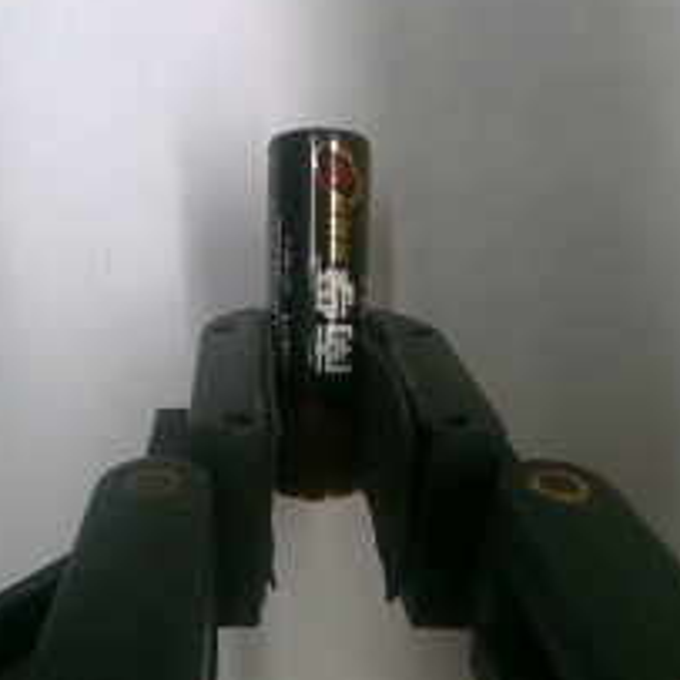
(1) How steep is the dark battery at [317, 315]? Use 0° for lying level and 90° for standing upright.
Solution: 0 degrees
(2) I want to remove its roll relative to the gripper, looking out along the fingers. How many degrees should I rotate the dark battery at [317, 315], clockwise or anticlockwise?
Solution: turn it 2 degrees clockwise
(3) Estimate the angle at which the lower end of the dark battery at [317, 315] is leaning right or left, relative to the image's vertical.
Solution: 1 degree right
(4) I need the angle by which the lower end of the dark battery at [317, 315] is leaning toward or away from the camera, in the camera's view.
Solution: 2 degrees away from the camera
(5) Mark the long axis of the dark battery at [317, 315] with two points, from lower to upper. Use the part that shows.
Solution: [321, 497] and [312, 128]
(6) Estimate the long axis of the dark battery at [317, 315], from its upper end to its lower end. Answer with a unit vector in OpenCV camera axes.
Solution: (0.02, 1.00, 0.07)
